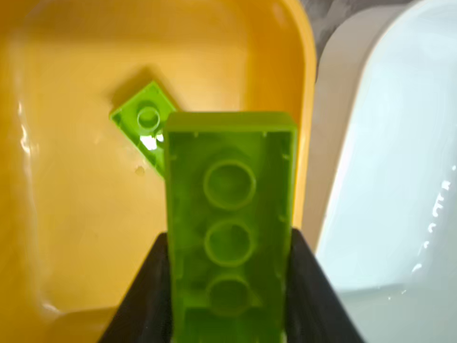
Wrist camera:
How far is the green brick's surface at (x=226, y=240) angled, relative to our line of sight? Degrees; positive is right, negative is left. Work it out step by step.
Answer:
Normal (right, down, forward): x=0.01, y=0.45, z=-0.89
Result: 0
